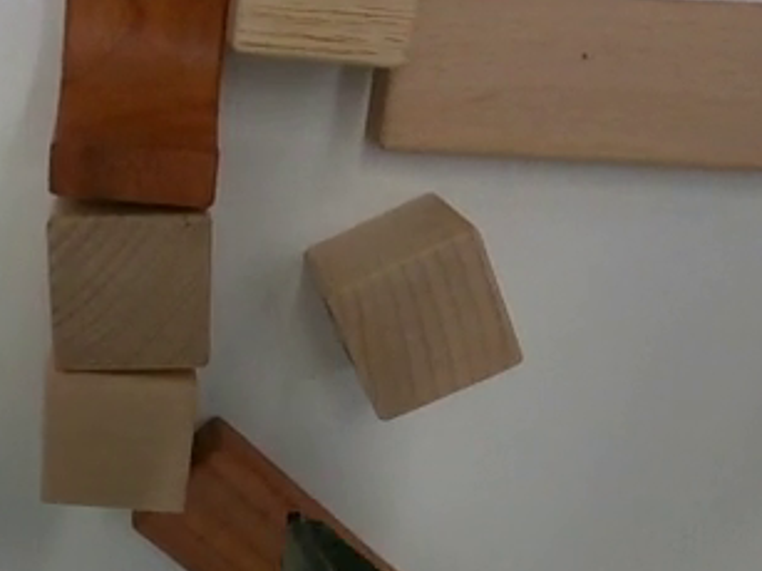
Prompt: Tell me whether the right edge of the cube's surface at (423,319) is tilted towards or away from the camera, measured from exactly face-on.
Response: Away from the camera

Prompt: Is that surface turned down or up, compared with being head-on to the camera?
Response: Down

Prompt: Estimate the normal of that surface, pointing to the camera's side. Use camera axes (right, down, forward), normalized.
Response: [0.21, 0.30, -0.93]

